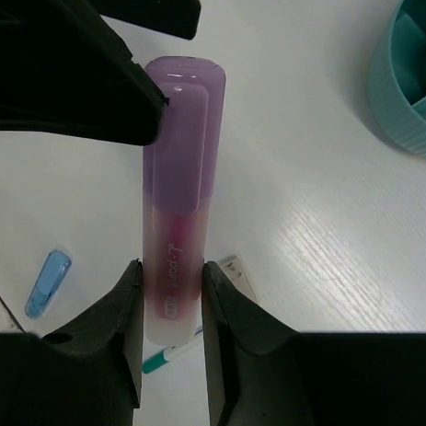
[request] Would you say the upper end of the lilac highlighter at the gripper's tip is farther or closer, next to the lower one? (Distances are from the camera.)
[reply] closer
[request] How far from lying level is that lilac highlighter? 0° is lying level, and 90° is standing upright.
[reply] 32°
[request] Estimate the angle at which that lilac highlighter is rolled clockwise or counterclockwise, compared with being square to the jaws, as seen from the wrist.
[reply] 6° CW
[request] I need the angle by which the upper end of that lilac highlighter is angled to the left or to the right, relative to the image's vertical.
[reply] 7° right
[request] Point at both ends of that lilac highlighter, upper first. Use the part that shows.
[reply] [194, 57] and [161, 348]
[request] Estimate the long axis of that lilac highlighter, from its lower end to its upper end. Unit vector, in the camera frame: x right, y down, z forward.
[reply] [0.15, -0.82, -0.55]
